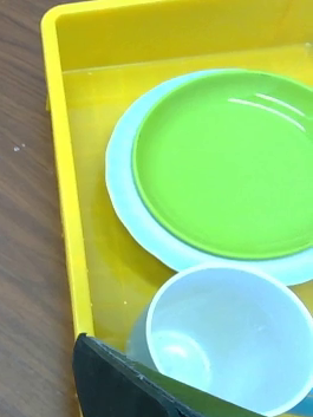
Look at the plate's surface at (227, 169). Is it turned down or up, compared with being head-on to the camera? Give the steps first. Normal (right, down, forward): [0.20, -0.43, -0.88]
Result: up
